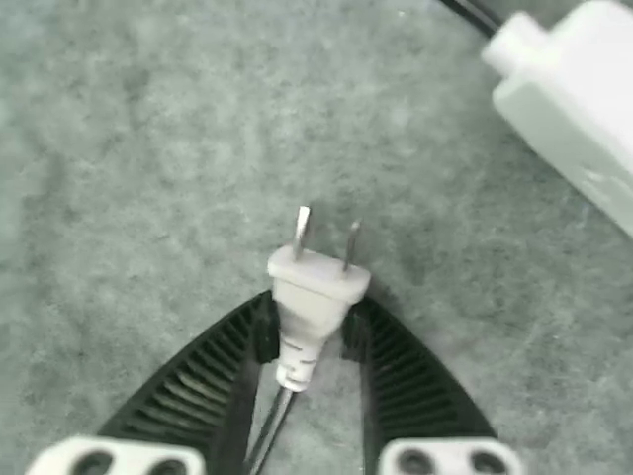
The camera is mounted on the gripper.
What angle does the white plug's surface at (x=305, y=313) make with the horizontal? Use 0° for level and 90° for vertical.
21 degrees

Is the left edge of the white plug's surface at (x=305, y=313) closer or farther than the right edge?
farther

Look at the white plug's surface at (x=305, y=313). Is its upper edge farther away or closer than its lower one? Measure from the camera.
closer

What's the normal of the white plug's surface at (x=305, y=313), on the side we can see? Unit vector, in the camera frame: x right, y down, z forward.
[-0.32, 0.51, -0.80]

